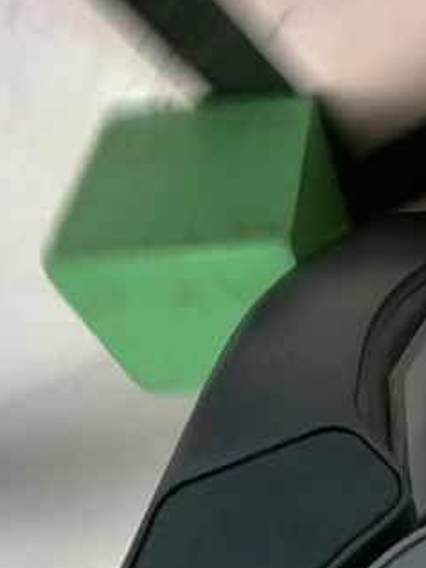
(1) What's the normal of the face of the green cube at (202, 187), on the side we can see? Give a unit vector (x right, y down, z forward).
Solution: [-0.33, -0.63, -0.70]
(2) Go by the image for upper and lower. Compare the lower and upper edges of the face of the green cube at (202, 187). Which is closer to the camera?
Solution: lower
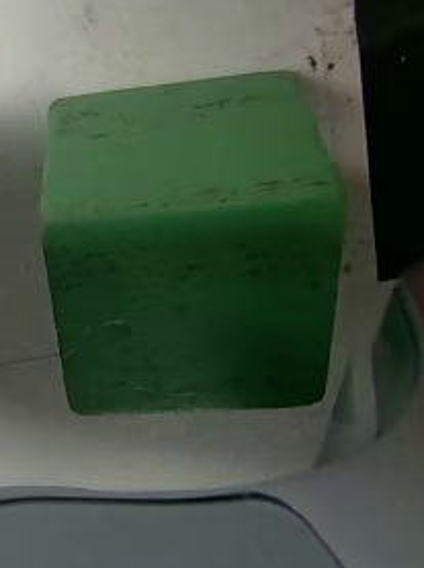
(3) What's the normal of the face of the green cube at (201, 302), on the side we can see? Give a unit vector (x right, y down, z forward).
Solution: [0.11, 0.59, -0.80]
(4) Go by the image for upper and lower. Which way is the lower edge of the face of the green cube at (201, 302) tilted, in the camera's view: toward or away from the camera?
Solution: away
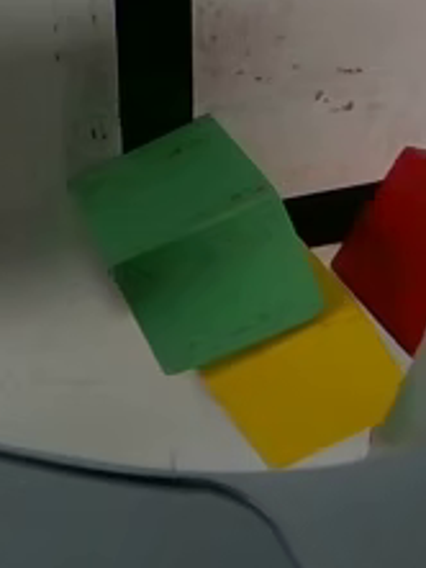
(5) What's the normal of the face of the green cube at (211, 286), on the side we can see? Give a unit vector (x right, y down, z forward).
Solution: [0.32, 0.40, -0.86]
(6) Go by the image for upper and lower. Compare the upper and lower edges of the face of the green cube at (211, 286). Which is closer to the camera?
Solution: upper
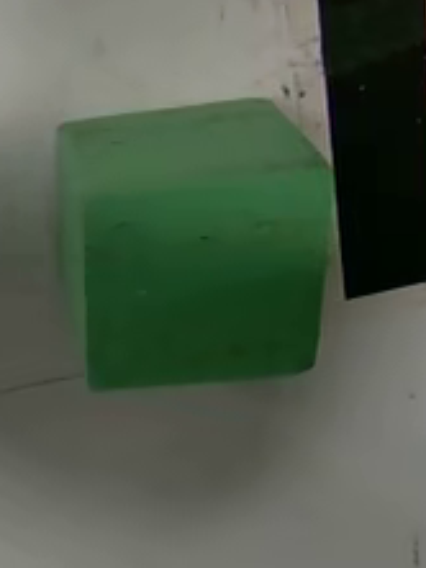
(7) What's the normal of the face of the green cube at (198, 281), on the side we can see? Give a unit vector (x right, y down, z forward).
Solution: [0.23, 0.43, -0.87]
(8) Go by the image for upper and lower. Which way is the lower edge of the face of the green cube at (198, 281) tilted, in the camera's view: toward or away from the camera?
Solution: away
